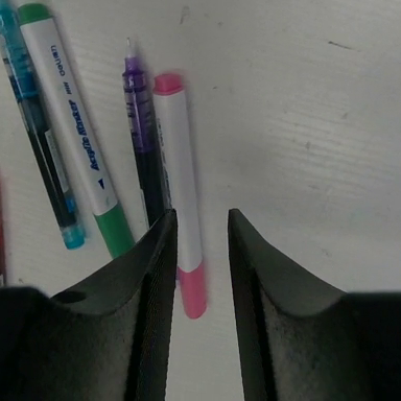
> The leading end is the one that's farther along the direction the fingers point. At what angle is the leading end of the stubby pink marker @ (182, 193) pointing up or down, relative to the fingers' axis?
Up by 60 degrees
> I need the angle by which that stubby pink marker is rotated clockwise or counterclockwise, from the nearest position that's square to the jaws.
Counterclockwise by 6 degrees
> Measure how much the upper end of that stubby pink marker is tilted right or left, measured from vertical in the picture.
Left by 7 degrees
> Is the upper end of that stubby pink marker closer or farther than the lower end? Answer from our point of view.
Closer
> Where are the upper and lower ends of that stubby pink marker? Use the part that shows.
(167, 73) and (197, 317)
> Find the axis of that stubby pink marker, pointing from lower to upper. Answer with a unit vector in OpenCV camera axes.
x=-0.10, y=-0.89, z=-0.44
